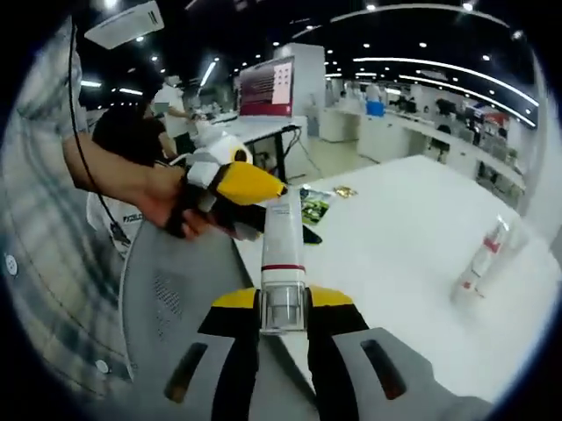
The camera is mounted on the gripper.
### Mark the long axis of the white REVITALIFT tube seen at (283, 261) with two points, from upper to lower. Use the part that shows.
(284, 187) and (282, 334)

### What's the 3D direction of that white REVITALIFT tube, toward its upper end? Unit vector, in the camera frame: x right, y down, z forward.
x=0.02, y=-0.80, z=0.60

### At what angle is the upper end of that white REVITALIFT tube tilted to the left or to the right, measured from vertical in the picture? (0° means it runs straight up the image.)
1 degree right.

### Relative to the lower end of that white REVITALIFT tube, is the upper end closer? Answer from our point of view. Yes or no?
No.

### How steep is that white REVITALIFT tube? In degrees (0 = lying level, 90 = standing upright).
17 degrees.

